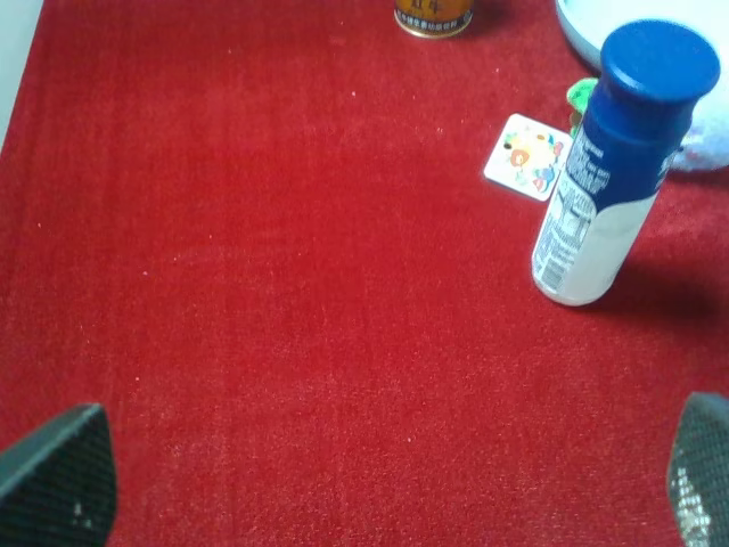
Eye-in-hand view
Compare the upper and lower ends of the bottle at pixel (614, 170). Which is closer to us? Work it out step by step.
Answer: Ends: lower (560, 302); upper (674, 23)
Axis, upper to lower (right, down, forward): x=0.02, y=0.56, z=0.83
Result: the upper end
